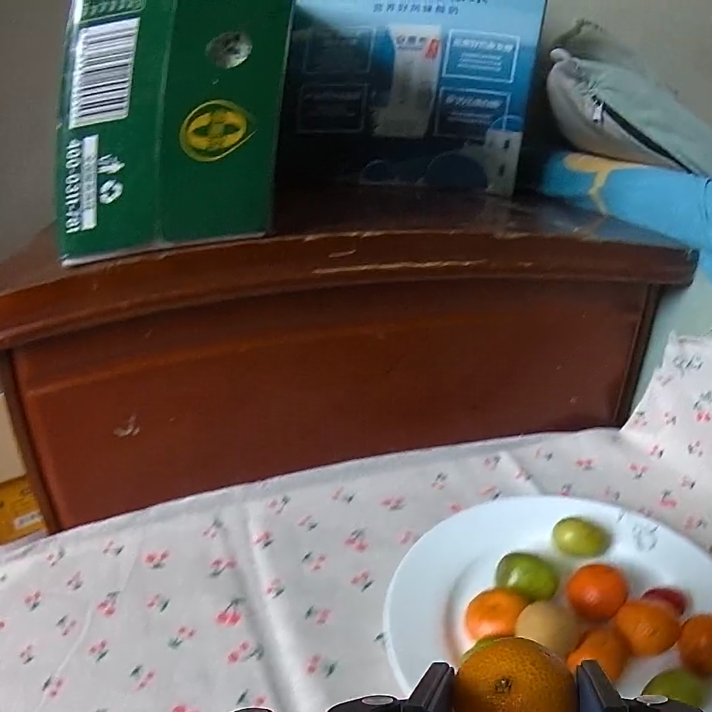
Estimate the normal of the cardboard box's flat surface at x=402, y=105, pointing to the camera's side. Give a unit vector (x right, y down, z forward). (-0.16, 0.38, -0.91)
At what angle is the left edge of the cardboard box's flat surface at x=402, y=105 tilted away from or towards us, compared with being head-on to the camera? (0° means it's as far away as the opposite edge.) 6 degrees away from us
